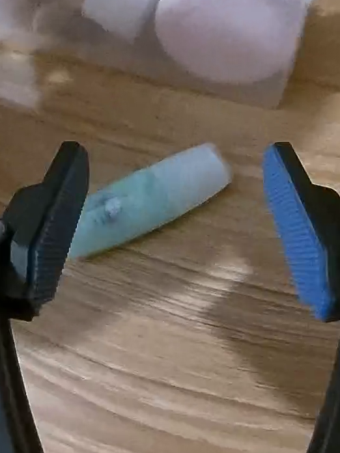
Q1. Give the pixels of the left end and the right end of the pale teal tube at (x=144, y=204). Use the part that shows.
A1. (x=61, y=245) and (x=225, y=158)

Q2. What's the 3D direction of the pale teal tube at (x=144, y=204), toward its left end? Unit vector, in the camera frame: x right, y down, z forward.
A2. (-0.86, 0.50, -0.08)

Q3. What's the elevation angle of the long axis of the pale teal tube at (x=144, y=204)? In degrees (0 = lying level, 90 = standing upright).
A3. 1°.

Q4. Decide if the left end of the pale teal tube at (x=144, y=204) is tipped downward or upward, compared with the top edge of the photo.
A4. Down.

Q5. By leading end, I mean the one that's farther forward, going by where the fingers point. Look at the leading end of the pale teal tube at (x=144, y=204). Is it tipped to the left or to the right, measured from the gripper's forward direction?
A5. Right.

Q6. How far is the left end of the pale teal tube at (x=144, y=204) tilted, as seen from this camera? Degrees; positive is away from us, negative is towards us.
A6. -3

